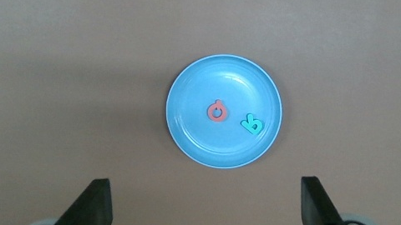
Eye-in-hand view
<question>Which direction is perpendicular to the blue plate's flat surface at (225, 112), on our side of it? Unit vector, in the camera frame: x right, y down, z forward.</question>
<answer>[-0.09, 0.19, -0.98]</answer>
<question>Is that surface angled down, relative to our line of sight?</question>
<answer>yes</answer>
